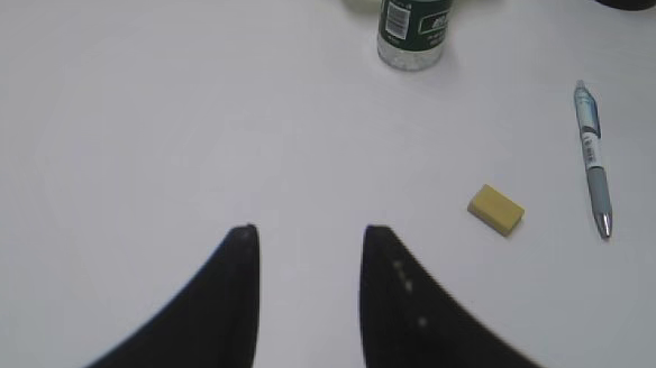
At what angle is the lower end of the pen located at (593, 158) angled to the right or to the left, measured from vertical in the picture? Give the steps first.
Ends: lower (605, 239); upper (581, 80)
Result: to the right by 9 degrees

